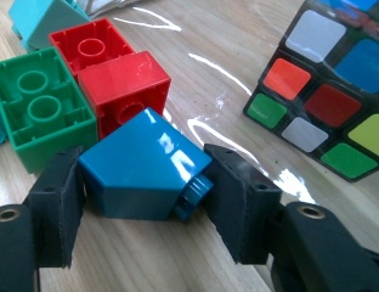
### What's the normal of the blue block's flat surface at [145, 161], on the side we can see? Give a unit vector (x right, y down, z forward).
x=0.23, y=-0.55, z=-0.80

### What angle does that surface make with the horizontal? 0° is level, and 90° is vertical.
2 degrees

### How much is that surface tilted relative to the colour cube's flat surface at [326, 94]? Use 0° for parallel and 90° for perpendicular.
88 degrees

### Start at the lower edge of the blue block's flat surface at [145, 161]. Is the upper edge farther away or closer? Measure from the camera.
farther away

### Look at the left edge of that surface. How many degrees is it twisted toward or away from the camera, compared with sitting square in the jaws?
toward the camera by 1 degree

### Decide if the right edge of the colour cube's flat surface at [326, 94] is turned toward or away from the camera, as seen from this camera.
toward the camera

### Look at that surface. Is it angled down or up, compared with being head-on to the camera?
down

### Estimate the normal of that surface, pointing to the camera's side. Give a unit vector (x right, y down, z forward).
x=-0.60, y=0.59, z=-0.54

